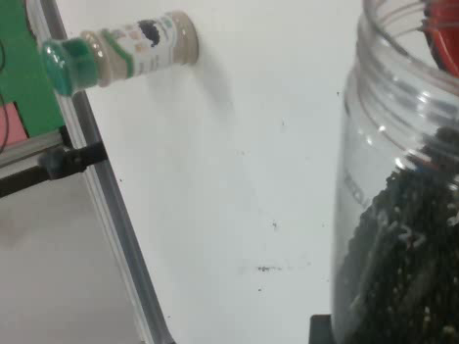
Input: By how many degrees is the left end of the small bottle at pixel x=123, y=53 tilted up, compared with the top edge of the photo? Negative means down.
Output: -15
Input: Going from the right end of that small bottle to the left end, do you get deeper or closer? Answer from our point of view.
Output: Closer.
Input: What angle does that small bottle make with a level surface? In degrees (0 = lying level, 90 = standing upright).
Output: 90°.
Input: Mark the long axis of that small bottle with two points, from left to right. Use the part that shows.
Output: x=47, y=74 and x=196, y=33
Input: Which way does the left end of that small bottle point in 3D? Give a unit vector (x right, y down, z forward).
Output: [-0.80, 0.36, -0.47]
